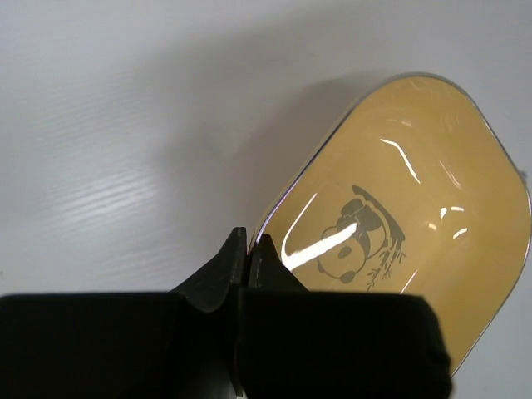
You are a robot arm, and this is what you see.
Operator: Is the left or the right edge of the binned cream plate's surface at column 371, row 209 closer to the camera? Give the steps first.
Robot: Normal (right, down, forward): [0.26, 0.11, -0.96]
Result: Left.
